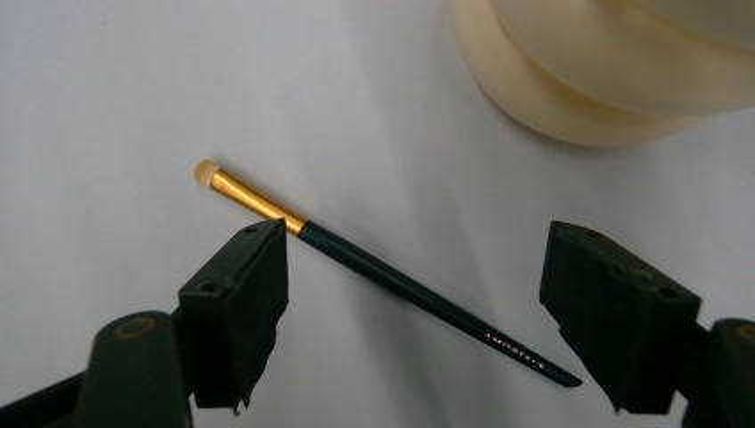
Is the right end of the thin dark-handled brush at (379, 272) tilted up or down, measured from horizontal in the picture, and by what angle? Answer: Down by 30 deg
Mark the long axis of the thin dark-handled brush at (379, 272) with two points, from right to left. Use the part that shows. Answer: (579, 387) and (195, 166)
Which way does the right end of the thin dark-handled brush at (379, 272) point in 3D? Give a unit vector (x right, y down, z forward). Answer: [0.87, 0.50, -0.02]
